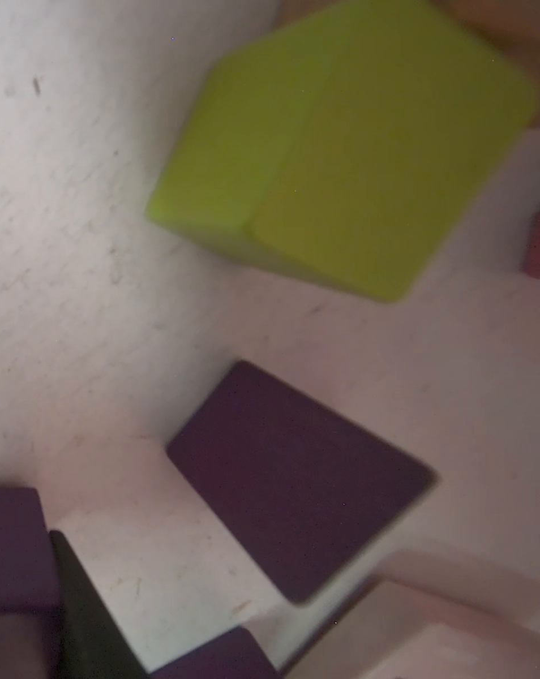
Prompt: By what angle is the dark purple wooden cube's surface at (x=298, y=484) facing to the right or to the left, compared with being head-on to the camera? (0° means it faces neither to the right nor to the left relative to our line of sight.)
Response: 20° left

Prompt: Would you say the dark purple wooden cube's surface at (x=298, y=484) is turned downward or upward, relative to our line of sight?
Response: Up

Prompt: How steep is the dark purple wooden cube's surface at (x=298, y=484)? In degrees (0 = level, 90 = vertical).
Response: 80°

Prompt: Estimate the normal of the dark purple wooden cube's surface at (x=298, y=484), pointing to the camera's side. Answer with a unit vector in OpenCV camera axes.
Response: x=-0.40, y=-0.38, z=-0.84

